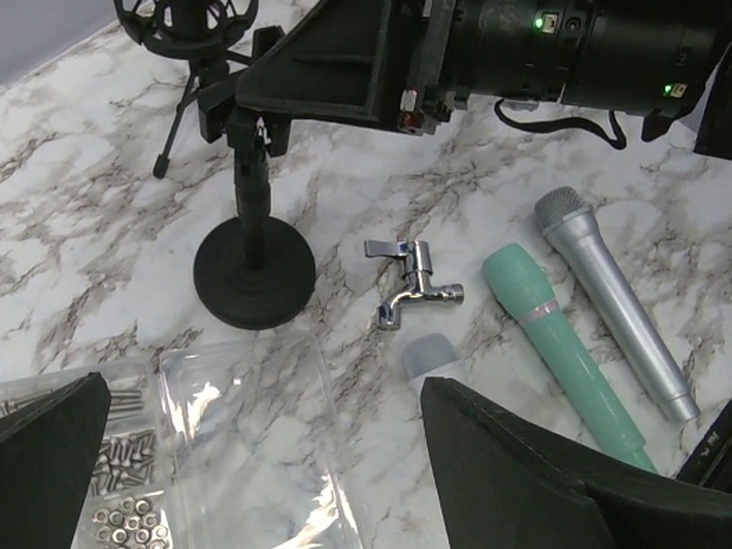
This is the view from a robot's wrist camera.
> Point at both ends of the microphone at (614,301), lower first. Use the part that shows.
(683,421) and (550,192)
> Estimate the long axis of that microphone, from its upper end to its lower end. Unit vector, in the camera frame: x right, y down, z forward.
x=0.44, y=0.87, z=-0.21
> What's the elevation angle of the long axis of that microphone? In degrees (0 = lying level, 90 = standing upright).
5 degrees
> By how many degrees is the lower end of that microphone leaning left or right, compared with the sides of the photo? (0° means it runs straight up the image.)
30 degrees right
